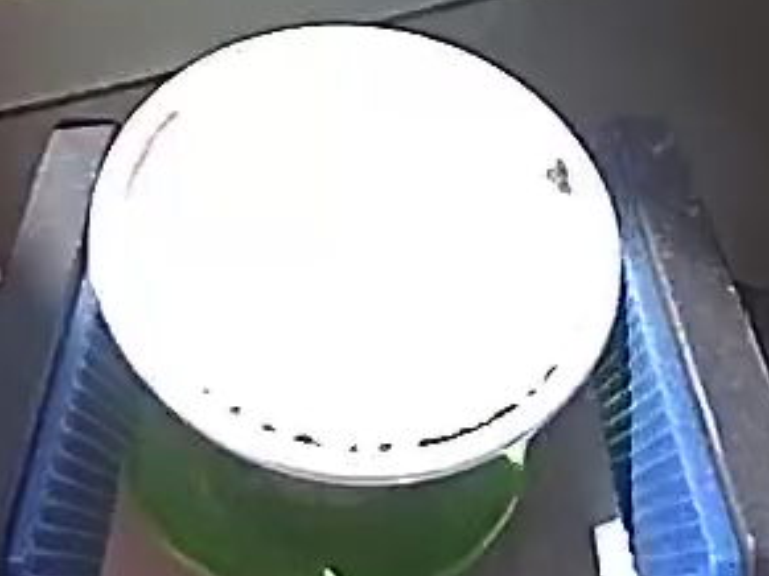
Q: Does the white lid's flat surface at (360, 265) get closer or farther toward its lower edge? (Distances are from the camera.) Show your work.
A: Normal (right, down, forward): x=0.10, y=-0.32, z=-0.94
Result: closer
